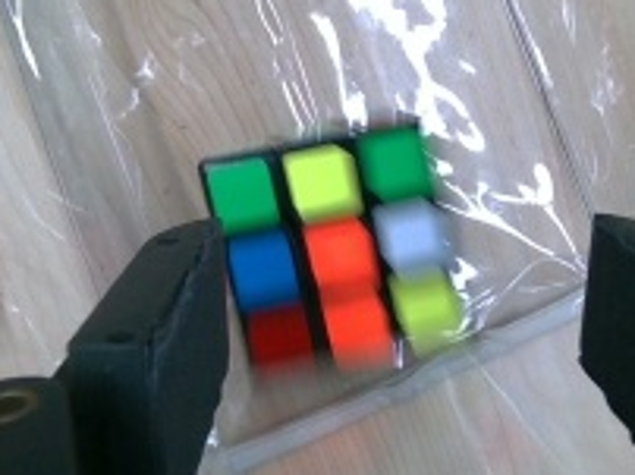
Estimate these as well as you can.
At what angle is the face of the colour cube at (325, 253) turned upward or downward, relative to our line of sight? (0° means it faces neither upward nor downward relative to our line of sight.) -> down by 3 deg
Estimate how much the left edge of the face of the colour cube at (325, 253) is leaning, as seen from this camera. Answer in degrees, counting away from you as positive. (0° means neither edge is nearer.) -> -4
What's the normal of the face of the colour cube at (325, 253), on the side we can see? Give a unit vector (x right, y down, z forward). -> (0.05, 0.02, -1.00)
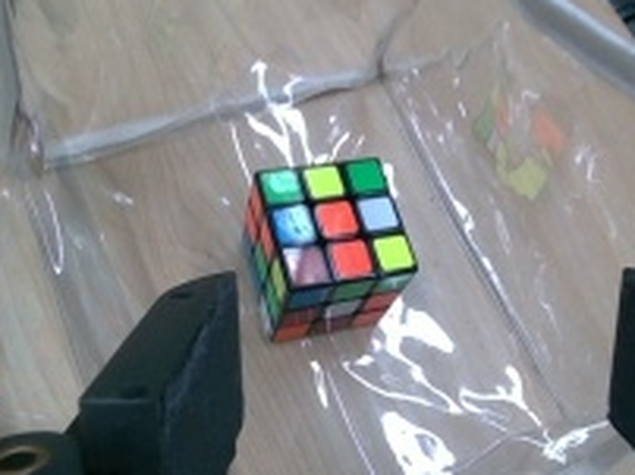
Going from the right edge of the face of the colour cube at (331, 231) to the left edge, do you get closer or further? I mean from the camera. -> closer
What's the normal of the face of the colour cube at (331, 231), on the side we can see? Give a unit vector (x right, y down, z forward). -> (0.16, -0.45, -0.88)
